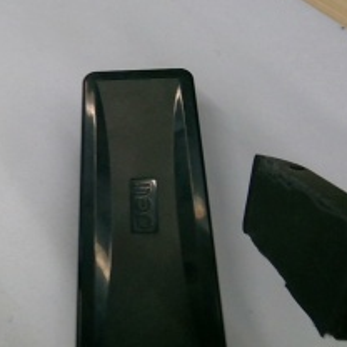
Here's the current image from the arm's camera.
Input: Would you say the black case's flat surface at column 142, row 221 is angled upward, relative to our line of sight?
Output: yep
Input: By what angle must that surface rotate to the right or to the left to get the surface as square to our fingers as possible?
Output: turn it 9° right
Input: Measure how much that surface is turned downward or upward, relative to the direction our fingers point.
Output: 42° up
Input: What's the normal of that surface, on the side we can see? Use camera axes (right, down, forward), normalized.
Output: (0.12, -0.34, -0.93)
